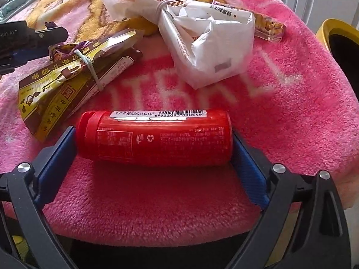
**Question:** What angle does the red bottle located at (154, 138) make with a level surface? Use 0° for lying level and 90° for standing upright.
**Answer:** 4 degrees

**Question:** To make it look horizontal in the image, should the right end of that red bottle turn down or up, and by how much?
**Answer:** Turn it 2 degrees up

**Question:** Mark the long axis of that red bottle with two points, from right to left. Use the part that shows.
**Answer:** (232, 138) and (76, 132)

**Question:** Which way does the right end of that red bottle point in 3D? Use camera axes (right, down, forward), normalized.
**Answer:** [1.00, 0.01, -0.03]

